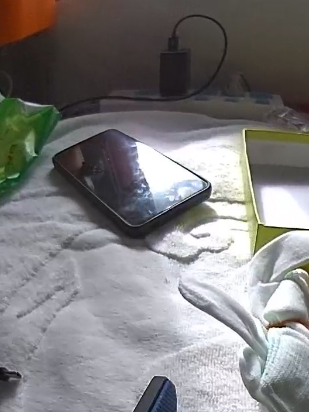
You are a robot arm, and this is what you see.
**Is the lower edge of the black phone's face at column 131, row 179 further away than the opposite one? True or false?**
False

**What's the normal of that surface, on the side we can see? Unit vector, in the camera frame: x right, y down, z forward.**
(-0.14, -0.78, -0.61)

